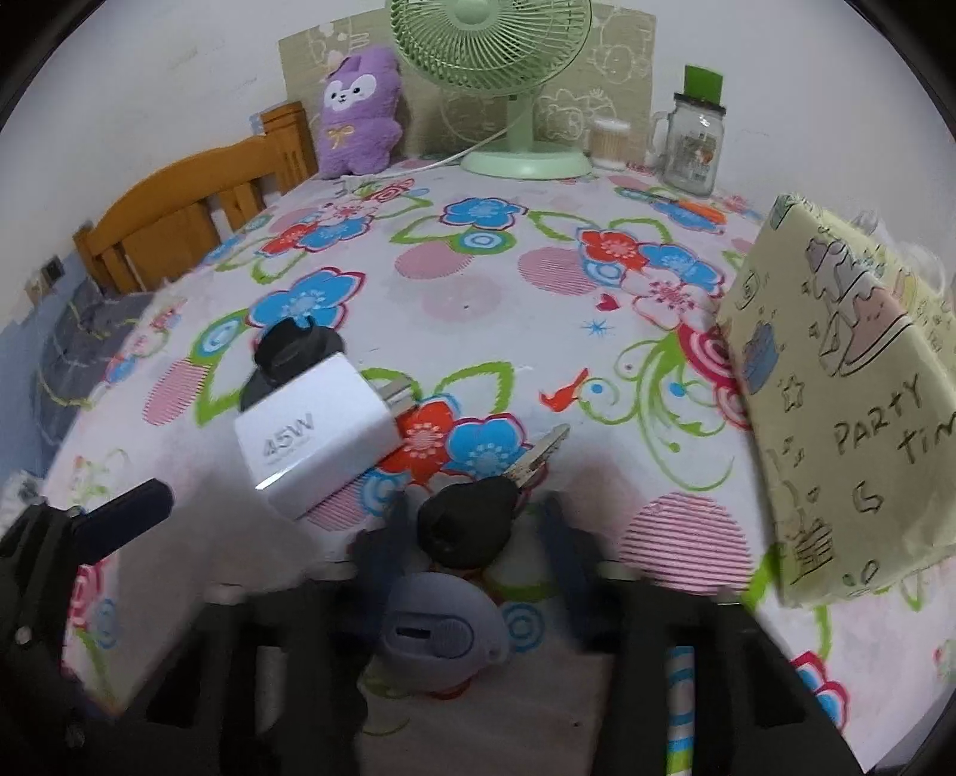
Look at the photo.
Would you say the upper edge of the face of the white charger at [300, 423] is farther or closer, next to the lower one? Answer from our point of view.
Farther.
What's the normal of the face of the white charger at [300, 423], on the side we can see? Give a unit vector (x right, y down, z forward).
[-0.04, -0.65, -0.76]
